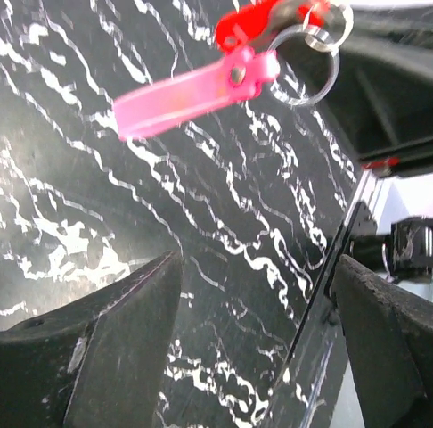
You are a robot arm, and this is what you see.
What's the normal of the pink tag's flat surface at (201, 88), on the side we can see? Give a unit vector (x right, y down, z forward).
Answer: [-0.39, 0.12, -0.91]
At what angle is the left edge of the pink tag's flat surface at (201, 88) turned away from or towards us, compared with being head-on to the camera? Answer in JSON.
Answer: {"direction": "away", "degrees": 26}
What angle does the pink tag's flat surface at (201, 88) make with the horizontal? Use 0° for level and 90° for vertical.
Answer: 65 deg
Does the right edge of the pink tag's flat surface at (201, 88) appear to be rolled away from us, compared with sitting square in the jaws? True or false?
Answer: false
